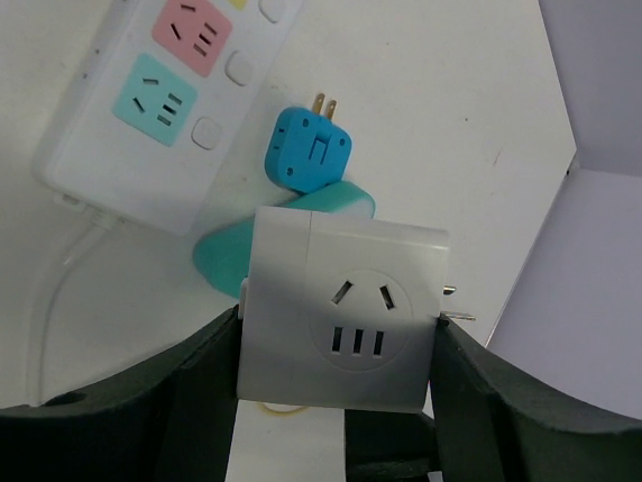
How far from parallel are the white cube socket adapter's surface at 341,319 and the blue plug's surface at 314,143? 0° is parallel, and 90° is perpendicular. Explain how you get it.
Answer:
Normal (right, down, forward): (0.04, 0.09, -1.00)
Other normal: (0.64, 0.24, -0.73)
Result: 39 degrees
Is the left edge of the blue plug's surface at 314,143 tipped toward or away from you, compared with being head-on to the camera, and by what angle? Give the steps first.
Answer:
Normal (right, down, forward): (0.64, 0.24, -0.73)
Result: toward by 39 degrees
